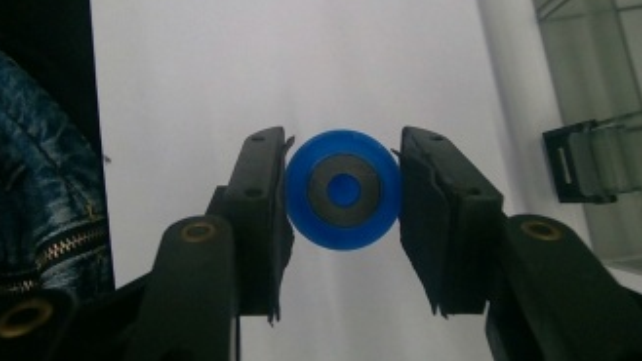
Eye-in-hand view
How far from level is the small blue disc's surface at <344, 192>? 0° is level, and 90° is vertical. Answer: 13 deg
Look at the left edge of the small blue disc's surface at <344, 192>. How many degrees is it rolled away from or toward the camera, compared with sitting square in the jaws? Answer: 0 deg
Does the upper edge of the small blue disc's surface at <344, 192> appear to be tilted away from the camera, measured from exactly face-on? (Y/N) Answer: N
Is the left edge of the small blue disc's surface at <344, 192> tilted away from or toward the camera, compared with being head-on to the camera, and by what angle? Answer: toward by 6 deg
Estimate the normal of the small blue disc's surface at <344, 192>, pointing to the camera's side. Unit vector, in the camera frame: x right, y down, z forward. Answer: [0.04, 0.19, -0.98]
